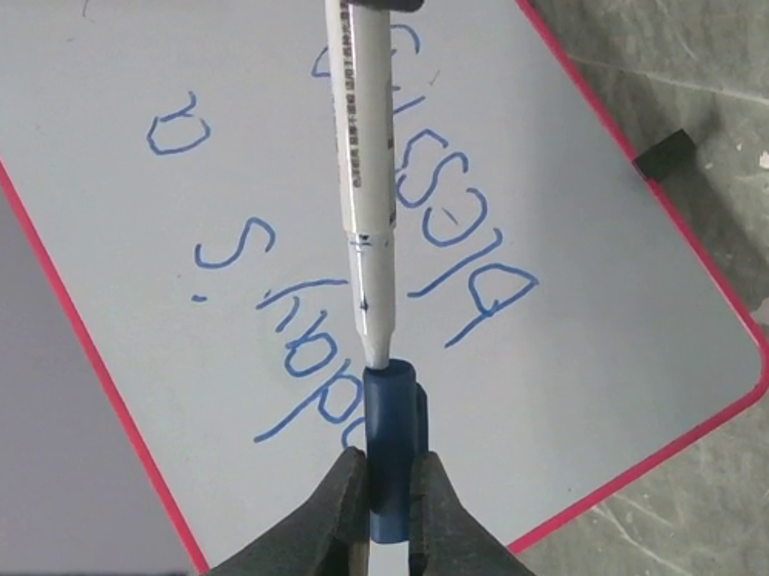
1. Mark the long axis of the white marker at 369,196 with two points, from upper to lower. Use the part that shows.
359,0 and 378,368
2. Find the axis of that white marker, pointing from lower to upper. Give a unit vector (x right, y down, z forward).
x=-0.04, y=-0.92, z=-0.40
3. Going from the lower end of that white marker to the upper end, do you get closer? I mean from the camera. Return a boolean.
true
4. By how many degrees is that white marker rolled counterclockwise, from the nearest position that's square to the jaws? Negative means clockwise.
1
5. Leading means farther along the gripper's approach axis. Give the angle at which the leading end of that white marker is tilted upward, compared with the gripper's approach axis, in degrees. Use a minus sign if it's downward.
70
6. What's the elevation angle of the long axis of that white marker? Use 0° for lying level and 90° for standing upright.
6 deg
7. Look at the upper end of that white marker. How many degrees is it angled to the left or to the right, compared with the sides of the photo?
3 deg to the left
